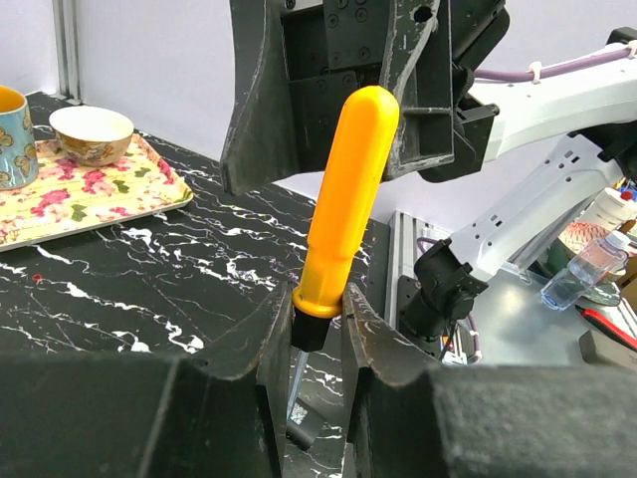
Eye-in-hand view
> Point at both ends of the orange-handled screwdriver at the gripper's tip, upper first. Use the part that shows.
(377,86) and (302,350)
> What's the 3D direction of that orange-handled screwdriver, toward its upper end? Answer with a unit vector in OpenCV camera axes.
x=0.25, y=-0.91, z=-0.33
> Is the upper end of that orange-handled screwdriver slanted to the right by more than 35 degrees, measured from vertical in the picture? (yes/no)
No.
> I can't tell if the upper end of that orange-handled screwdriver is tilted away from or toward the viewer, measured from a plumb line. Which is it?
Away from the viewer.
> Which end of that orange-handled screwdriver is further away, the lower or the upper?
The lower end.
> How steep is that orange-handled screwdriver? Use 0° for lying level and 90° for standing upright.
70 degrees.
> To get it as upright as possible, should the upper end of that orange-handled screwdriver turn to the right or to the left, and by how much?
Turn it 10 degrees to the right.
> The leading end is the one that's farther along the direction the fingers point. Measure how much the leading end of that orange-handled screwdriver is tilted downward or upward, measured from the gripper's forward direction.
61 degrees upward.
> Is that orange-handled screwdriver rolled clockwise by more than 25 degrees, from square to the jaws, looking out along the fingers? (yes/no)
No.
